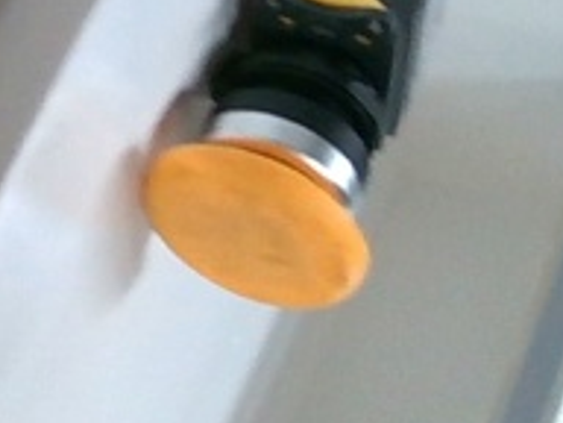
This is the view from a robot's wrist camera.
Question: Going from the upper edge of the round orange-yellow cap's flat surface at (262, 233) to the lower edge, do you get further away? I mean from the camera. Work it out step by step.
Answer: Normal (right, down, forward): x=-0.30, y=0.71, z=-0.64
Result: Yes.

